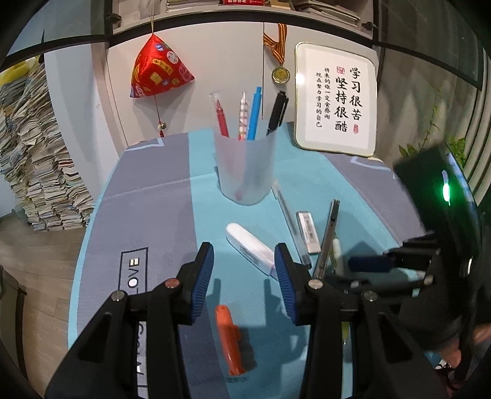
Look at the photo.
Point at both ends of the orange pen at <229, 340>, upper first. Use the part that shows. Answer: <222, 304> and <238, 375>
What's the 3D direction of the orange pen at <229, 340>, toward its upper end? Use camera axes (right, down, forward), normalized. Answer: x=-0.21, y=-0.70, z=0.68
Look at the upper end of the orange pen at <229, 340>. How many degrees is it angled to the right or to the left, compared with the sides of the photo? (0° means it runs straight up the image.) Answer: 12 degrees to the left
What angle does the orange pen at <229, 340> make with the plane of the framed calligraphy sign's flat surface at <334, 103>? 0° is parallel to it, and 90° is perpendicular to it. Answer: 58 degrees
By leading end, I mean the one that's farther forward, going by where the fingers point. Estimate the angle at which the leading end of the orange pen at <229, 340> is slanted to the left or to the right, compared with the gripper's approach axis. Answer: 14 degrees to the left
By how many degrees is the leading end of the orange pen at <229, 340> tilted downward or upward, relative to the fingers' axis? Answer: 31 degrees upward
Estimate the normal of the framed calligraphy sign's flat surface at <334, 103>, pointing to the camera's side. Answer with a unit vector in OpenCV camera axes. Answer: x=-0.08, y=0.32, z=-0.94
